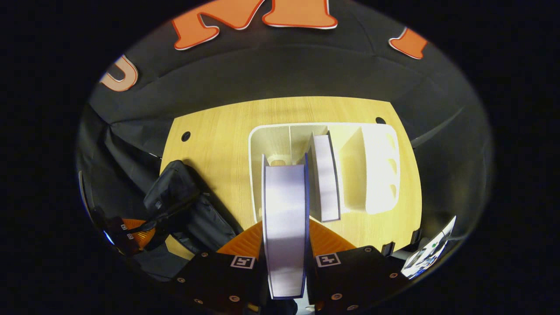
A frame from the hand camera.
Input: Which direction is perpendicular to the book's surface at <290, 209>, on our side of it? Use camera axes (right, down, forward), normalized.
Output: x=-0.05, y=-0.30, z=-0.95
